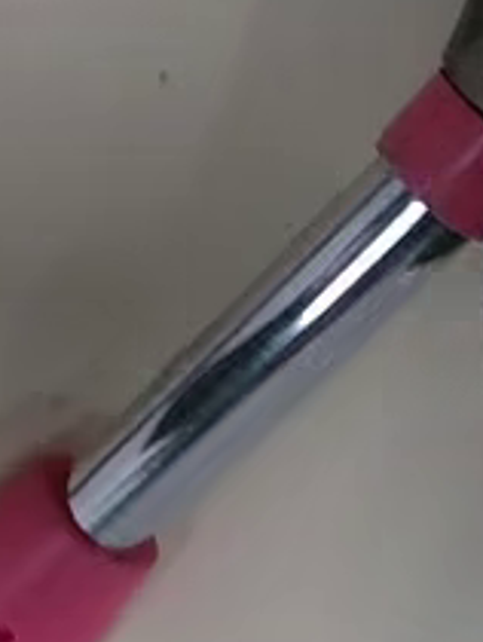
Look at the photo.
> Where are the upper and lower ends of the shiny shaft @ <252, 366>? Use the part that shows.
<417, 195> and <87, 534>
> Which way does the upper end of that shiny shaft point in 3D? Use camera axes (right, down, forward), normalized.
(0.63, -0.67, -0.39)
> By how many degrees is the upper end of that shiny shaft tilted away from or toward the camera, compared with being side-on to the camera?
Toward by 25°
